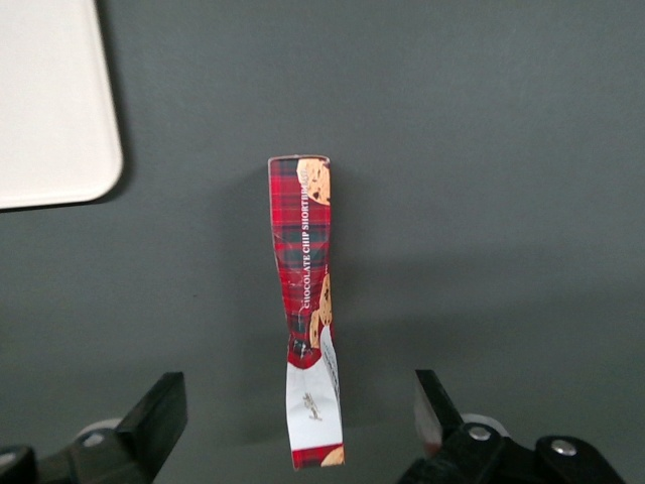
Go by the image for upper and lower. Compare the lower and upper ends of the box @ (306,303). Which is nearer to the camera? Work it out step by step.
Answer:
Ends: upper (292,155); lower (322,466)
Axis, lower to upper (right, down, forward): (-0.08, -0.97, -0.22)
Result: Upper.
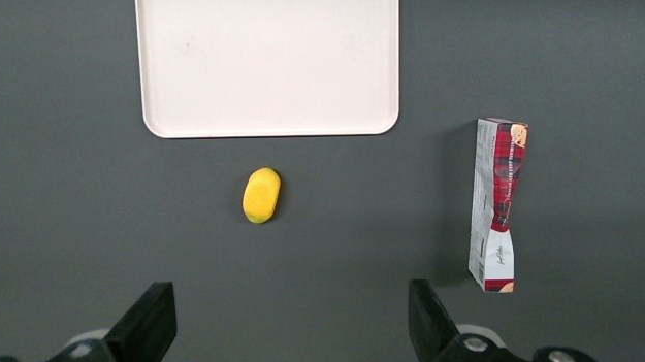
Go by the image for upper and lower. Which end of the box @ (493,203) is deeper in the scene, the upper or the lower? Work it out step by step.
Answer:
Ends: lower (484,290); upper (501,118)
Axis, upper to lower (right, down, forward): (-0.02, 0.97, 0.22)
Result: Lower.
